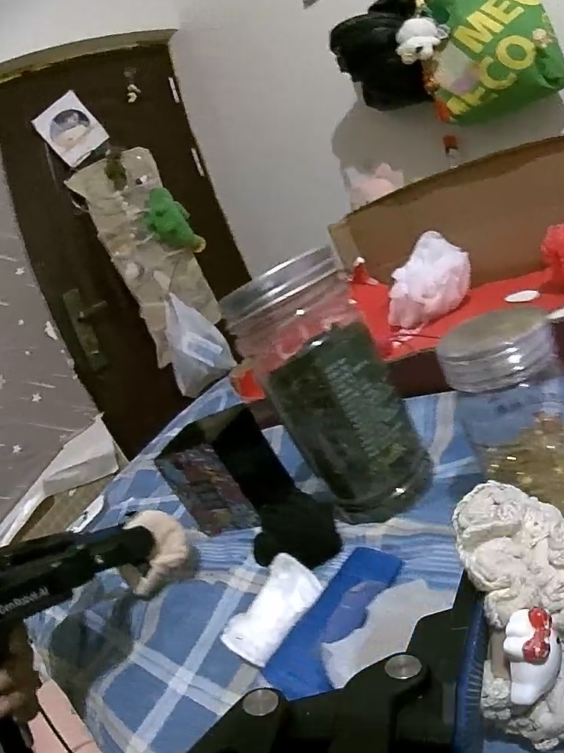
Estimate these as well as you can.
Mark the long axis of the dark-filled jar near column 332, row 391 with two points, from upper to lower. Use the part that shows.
column 273, row 268 and column 399, row 512
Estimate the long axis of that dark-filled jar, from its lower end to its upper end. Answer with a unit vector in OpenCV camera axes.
(-0.48, -0.86, -0.18)
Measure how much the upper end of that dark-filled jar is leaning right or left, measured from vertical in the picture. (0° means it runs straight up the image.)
Left by 27 deg.
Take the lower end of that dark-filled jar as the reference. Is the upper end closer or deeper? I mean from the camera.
Closer.
